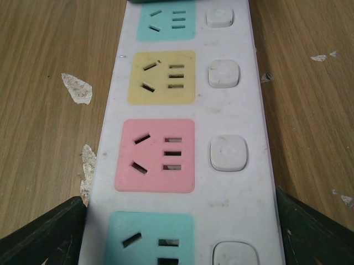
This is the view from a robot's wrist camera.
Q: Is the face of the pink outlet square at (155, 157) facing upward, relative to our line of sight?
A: yes
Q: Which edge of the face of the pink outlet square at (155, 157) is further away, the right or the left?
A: left
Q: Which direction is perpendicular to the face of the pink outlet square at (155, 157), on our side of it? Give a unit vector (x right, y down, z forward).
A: [-0.10, -0.41, -0.91]
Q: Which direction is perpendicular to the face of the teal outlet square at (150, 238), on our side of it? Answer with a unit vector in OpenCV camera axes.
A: [-0.10, -0.41, -0.91]
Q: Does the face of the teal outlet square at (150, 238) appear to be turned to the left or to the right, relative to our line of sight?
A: left
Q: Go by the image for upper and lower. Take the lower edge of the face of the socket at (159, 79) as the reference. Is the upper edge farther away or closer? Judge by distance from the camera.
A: farther away
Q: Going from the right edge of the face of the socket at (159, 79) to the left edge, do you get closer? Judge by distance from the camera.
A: no
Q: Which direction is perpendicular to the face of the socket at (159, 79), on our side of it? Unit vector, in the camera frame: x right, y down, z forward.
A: [-0.09, -0.41, -0.91]
